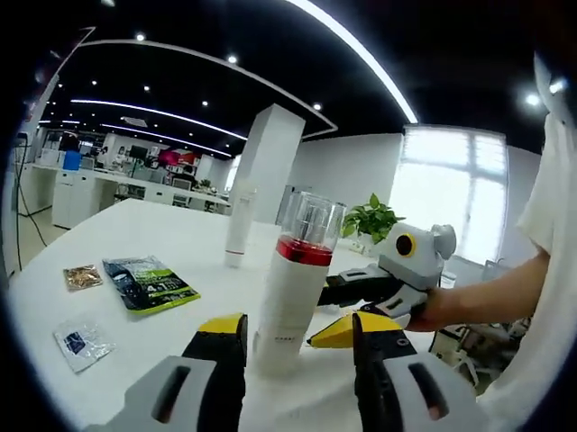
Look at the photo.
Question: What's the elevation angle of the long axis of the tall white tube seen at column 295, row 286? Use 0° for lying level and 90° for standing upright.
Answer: 87°

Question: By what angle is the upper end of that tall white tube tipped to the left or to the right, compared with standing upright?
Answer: 0°

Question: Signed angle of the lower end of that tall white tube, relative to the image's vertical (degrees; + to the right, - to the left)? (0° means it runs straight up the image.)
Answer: -18

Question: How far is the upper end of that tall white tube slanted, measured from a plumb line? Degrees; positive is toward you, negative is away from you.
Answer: -3

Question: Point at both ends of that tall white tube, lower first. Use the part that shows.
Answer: column 265, row 374 and column 321, row 196

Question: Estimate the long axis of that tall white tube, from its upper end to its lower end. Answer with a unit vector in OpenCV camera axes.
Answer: [-0.28, 0.96, 0.01]

